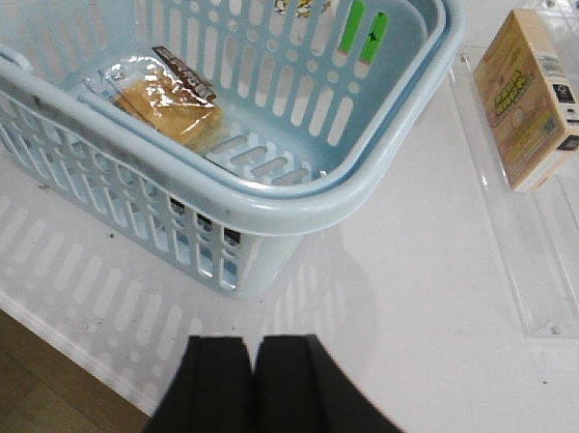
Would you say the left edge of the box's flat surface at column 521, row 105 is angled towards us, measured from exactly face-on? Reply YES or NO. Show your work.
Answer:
Normal (right, down, forward): [-0.98, -0.05, -0.18]
Result: NO
